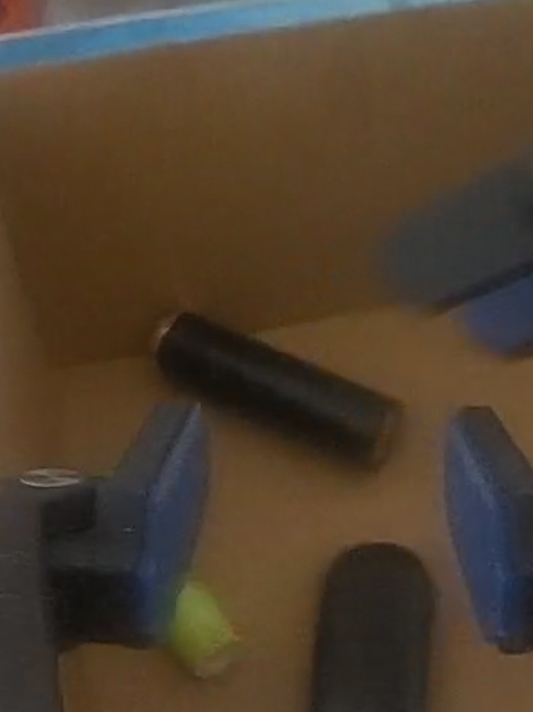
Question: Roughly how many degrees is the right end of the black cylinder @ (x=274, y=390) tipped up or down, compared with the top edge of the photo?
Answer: down by 23 degrees

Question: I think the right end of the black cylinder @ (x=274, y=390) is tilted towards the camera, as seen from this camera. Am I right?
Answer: yes

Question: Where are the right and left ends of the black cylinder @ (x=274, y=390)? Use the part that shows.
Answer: (x=393, y=440) and (x=155, y=338)

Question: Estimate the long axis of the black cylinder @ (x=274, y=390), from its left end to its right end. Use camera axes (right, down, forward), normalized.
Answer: [0.86, 0.37, -0.35]

